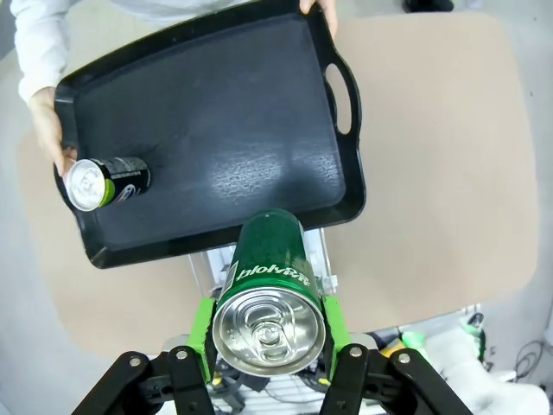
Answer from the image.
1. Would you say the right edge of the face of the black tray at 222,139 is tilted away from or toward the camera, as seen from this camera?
toward
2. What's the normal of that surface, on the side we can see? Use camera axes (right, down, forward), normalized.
x=-0.08, y=0.17, z=-0.98
